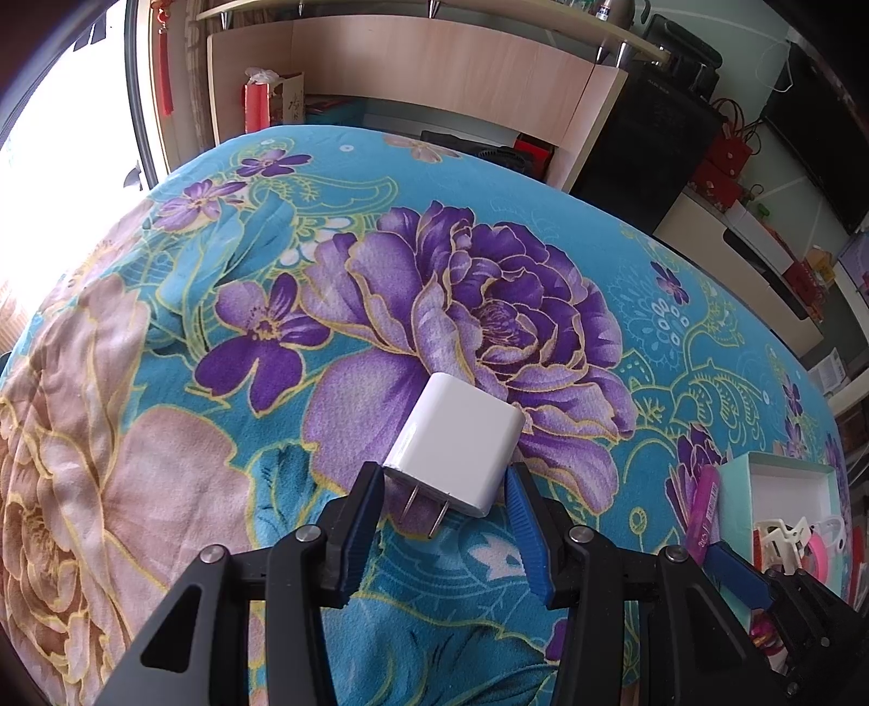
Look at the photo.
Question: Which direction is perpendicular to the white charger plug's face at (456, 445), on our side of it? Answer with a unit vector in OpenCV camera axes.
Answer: x=0.10, y=-0.57, z=-0.82

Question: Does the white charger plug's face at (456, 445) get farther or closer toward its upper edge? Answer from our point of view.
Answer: Farther.

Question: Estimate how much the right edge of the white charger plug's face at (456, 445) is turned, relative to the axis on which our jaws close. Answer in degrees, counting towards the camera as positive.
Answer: -6

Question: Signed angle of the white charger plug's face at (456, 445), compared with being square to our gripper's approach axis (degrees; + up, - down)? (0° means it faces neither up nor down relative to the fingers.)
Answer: 45

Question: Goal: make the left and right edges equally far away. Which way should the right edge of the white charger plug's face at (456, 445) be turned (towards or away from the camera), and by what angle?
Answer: Turn it 10 degrees towards the camera.

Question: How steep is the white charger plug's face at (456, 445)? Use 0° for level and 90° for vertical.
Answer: 6 degrees.

